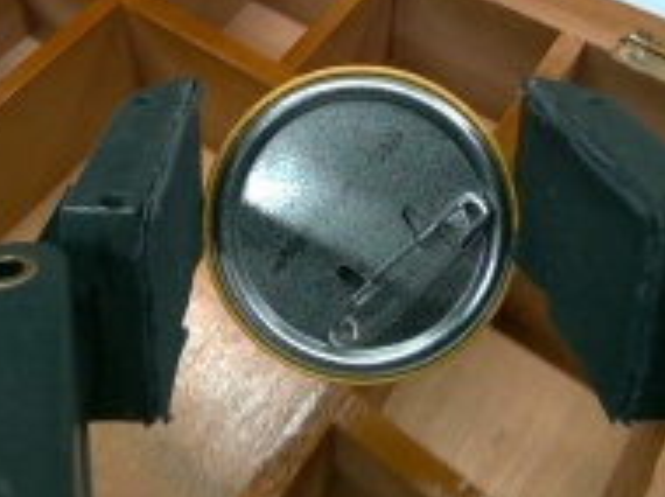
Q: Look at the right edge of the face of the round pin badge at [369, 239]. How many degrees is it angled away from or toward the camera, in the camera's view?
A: 0°
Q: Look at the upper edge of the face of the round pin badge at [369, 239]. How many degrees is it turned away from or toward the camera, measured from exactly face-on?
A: away from the camera by 1°
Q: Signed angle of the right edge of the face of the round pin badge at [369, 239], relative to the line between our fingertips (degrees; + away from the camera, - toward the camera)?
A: -6
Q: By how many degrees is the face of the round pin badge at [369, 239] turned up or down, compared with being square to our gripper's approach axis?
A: up by 30°
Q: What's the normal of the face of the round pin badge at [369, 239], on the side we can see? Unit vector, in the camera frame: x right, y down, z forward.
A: (-0.05, -0.01, -1.00)
